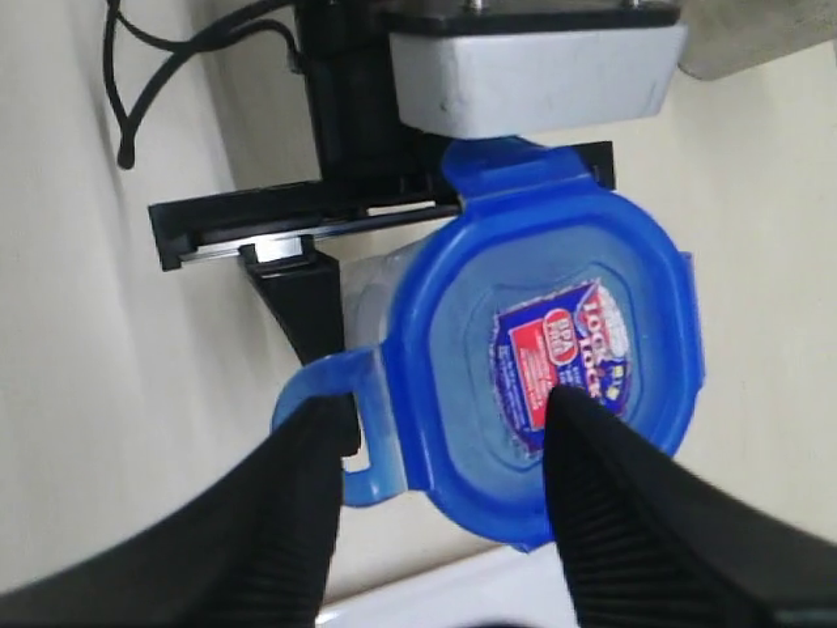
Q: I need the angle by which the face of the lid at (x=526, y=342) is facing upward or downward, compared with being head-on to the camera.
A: downward by 5°
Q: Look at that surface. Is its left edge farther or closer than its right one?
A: closer
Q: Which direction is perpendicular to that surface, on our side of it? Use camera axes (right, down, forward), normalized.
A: (0.38, 0.04, -0.93)
